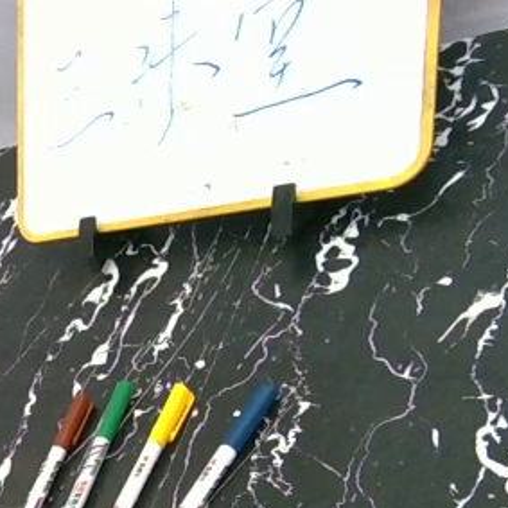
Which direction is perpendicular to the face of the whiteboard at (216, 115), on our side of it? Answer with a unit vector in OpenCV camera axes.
(-0.40, -0.16, -0.90)
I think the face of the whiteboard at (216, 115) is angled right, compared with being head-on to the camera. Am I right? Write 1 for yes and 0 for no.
0
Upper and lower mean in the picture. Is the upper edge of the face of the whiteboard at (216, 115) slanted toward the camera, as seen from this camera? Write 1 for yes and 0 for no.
0
